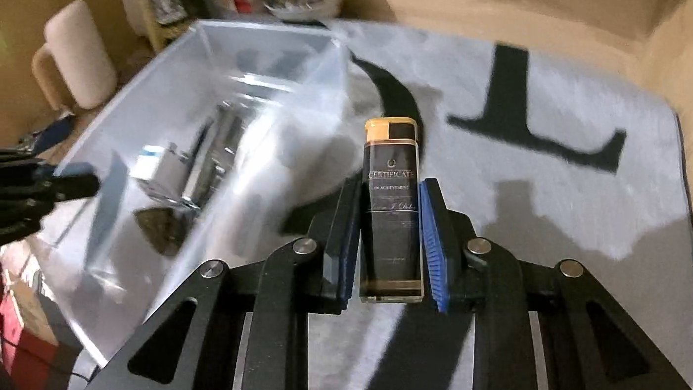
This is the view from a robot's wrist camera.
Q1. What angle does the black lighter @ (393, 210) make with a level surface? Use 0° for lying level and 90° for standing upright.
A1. 16°

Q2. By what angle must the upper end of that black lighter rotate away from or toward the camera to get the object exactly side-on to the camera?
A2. turn it 14° toward the camera

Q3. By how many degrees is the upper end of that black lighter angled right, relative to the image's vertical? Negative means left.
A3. -1

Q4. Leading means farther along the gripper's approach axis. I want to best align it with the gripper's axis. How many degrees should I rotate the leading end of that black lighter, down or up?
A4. turn it 45° down

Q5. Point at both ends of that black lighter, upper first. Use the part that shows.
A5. (391, 117) and (395, 302)

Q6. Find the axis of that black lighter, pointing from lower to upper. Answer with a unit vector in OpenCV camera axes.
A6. x=0.04, y=-0.96, z=0.26

